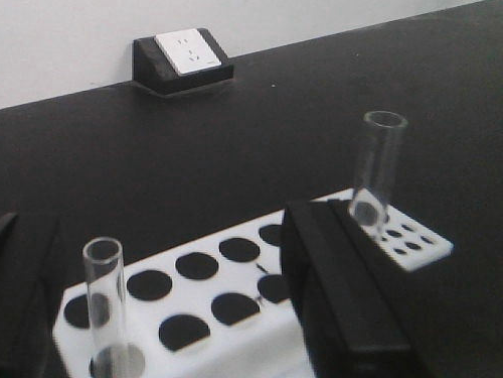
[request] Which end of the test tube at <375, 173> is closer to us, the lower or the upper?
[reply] upper
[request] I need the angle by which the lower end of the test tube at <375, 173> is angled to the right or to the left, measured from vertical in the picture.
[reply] 10 deg left
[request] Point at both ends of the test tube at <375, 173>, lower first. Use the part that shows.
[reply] <364, 236> and <385, 111>
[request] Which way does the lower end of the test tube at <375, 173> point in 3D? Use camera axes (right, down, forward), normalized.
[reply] (0.00, 0.74, 0.67)
